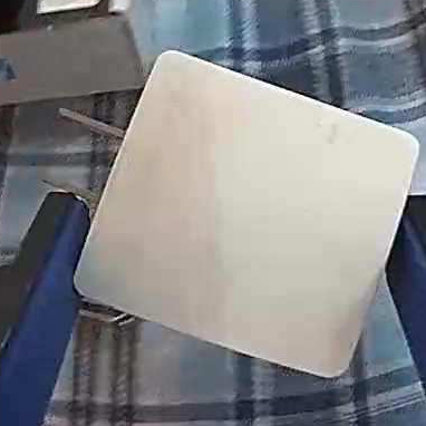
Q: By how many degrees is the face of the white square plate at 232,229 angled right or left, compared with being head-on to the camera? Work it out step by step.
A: Normal (right, down, forward): [-0.07, -0.10, -0.99]
Result: Left by 2 degrees.
